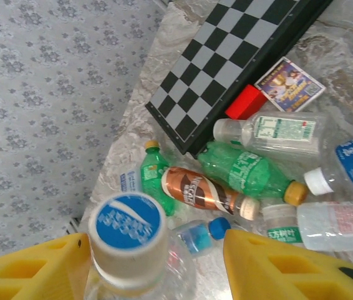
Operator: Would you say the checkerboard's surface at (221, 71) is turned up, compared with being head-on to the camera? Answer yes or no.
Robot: yes
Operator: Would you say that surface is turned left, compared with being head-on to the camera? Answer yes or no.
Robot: yes
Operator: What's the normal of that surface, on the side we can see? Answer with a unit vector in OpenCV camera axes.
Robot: [-0.64, -0.24, -0.73]
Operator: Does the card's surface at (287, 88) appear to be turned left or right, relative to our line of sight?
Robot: left
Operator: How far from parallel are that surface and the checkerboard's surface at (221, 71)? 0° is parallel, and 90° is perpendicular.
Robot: 0°
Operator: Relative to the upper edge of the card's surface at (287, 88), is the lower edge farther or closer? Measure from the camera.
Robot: closer
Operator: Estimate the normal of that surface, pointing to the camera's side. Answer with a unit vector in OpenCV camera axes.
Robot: [-0.64, -0.23, -0.73]
